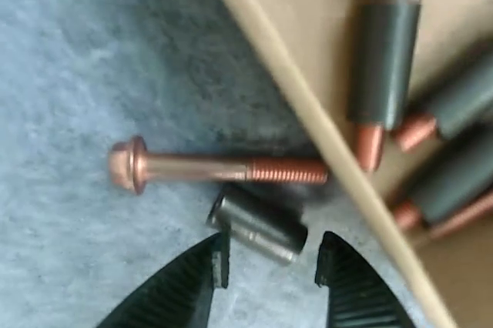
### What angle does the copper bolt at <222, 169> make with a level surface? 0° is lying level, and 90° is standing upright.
1 degree

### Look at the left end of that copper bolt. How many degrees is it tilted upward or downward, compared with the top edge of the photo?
Up by 2 degrees

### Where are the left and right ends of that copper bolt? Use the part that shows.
<108, 165> and <328, 171>

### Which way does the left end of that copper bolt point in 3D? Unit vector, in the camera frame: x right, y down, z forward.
[-1.00, -0.03, -0.01]

